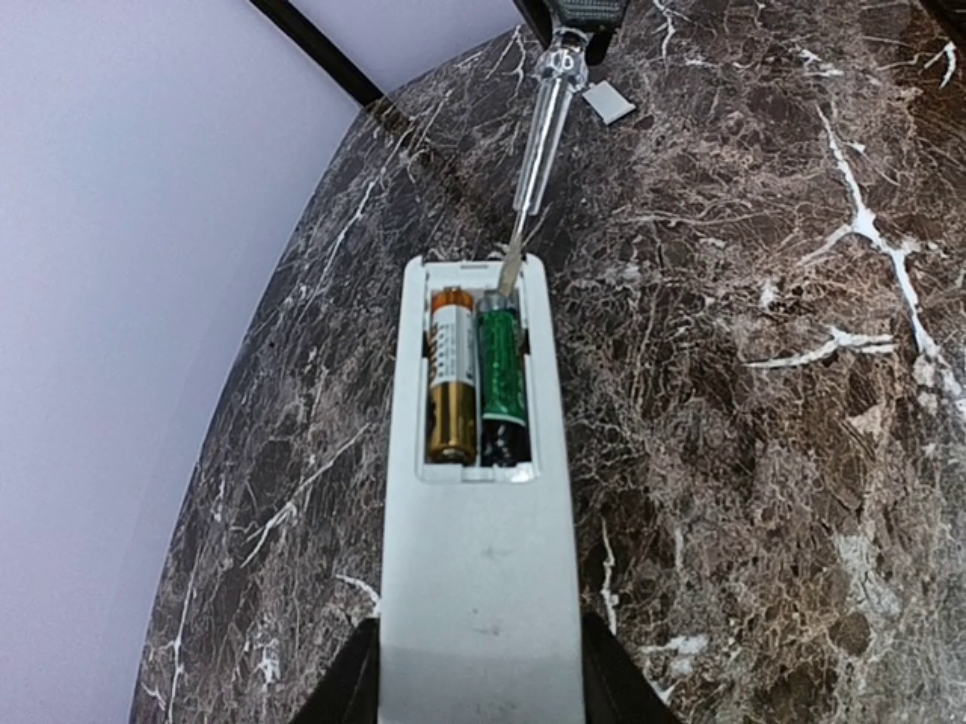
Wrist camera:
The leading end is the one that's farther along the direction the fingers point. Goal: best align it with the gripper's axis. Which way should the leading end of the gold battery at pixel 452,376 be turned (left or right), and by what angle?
turn it 1° right
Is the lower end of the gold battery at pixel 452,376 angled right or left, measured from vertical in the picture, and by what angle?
0°
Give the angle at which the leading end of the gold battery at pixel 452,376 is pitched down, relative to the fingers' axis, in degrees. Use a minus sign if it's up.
-32
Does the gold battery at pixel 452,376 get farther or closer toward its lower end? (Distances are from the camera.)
closer
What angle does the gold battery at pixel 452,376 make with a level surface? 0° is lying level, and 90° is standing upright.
0°
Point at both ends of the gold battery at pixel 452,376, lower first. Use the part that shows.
451,463 and 452,288
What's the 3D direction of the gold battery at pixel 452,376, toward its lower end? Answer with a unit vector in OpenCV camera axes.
(0.03, 0.83, -0.56)
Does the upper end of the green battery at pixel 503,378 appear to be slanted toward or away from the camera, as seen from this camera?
away
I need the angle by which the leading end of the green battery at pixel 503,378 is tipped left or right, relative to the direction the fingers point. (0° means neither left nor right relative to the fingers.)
1° right
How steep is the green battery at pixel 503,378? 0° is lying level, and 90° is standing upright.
1°
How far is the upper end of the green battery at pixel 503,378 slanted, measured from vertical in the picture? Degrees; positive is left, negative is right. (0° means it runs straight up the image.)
2
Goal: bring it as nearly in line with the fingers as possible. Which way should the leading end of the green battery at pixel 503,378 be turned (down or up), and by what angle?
turn it 32° down
